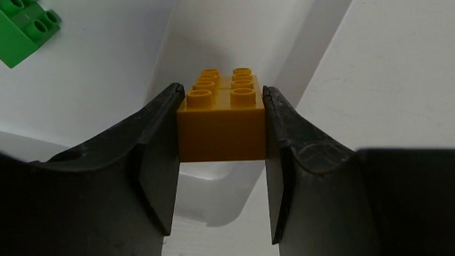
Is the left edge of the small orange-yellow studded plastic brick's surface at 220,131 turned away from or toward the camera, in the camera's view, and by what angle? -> away from the camera by 3°
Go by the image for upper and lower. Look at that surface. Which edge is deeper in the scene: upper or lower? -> the lower edge
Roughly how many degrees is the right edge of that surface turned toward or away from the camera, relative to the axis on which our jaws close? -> 0°
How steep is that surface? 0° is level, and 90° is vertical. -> 18°
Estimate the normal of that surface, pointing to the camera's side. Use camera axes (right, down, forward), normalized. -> [-0.03, 0.33, -0.94]
